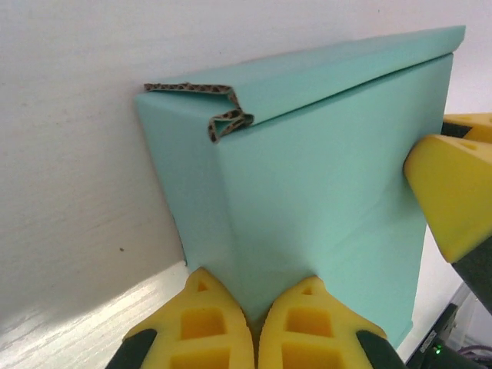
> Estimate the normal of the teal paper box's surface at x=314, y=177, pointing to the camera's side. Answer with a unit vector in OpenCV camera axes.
[0.60, 0.29, -0.75]
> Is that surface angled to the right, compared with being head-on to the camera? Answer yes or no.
Yes
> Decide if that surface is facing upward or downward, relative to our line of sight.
Down
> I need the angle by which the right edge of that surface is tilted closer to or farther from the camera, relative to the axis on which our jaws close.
37° farther
